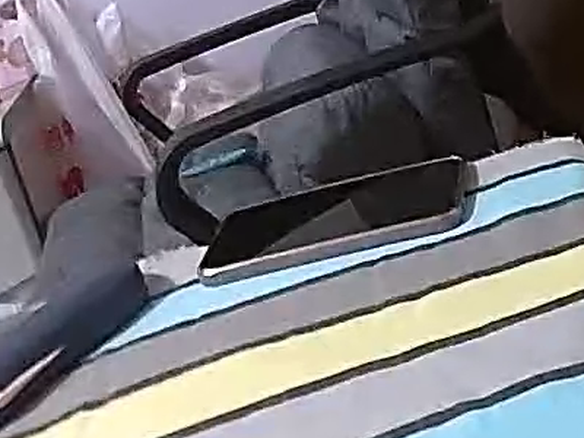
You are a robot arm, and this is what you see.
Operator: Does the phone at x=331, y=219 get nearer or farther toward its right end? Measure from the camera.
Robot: nearer
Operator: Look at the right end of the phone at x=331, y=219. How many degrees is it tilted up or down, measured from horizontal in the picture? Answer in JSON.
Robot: {"direction": "up", "degrees": 14}
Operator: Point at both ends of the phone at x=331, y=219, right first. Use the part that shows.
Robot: x=470, y=188 and x=193, y=255
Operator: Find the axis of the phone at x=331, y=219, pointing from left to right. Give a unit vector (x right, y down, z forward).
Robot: x=0.92, y=-0.20, z=-0.34
